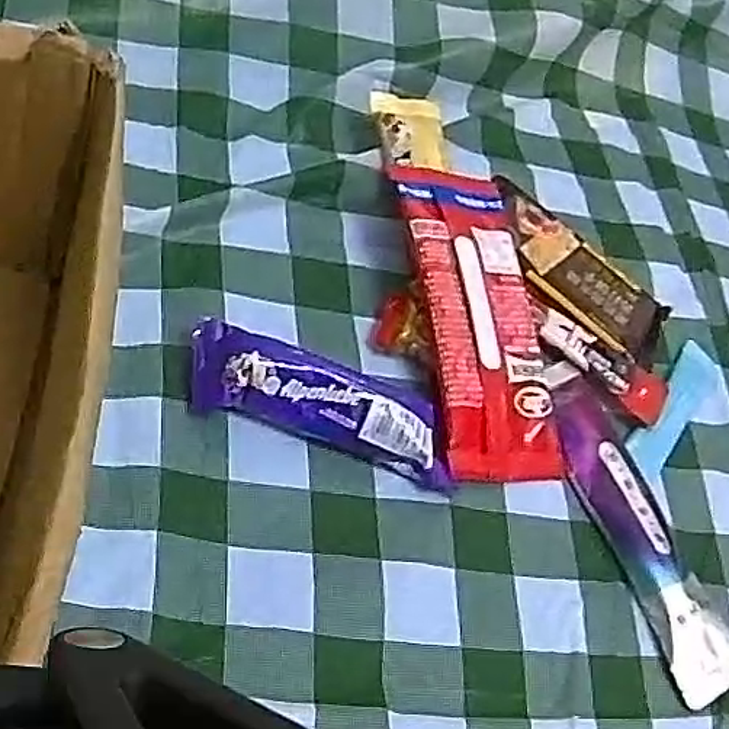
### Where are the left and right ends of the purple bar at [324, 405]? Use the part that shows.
[185, 351] and [462, 460]

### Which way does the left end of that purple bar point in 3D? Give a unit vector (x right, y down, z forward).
(-0.92, -0.33, -0.19)

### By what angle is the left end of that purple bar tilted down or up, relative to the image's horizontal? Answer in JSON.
{"direction": "up", "degrees": 21}

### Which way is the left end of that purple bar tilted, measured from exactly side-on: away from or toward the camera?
Toward.

